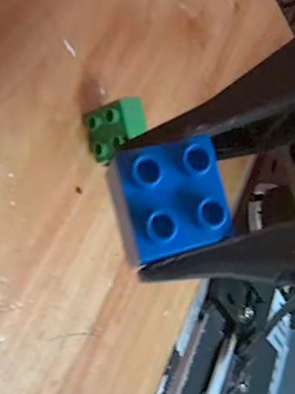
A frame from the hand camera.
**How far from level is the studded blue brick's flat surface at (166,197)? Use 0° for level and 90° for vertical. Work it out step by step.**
Normal (right, down, forward): [0.15, -0.16, -0.98]
Up: [0.75, -0.19, -0.64]
Result: 40 deg

